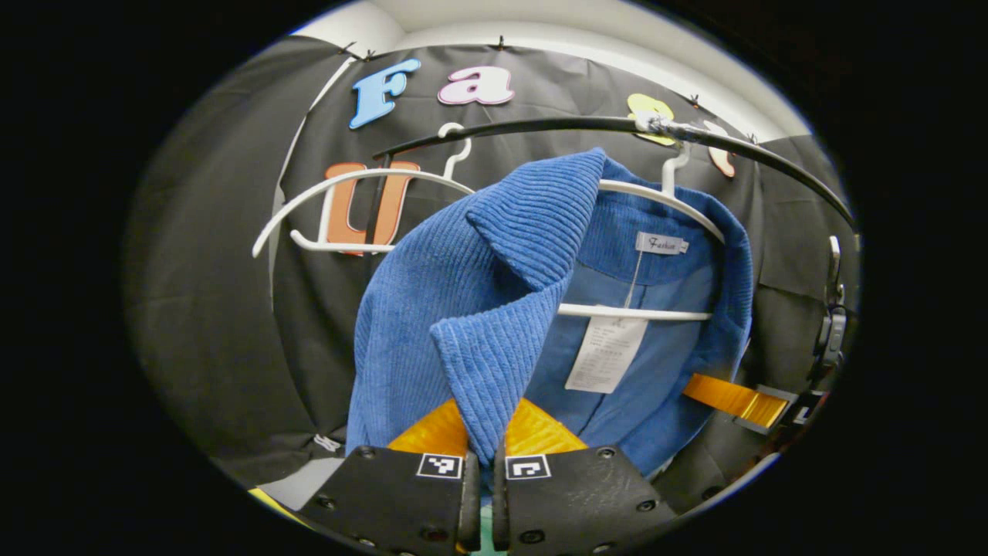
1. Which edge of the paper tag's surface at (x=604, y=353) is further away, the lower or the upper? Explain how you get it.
Normal (right, down, forward): (-0.15, 0.15, -0.98)
Result: lower
